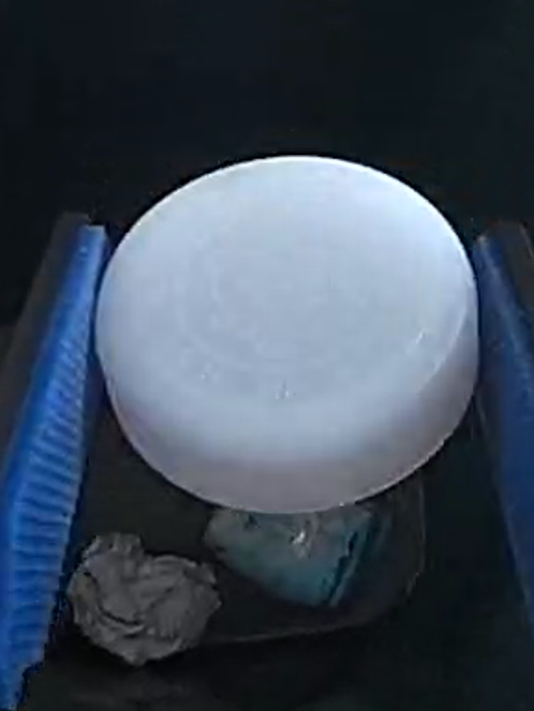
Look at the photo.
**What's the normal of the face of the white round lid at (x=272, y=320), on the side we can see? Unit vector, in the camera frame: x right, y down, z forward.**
(-0.02, -0.39, -0.92)

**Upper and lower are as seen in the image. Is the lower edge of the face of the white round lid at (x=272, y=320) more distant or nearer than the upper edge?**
nearer

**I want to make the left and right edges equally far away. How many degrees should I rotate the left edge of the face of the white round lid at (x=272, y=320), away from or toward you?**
turn it toward me by 1°

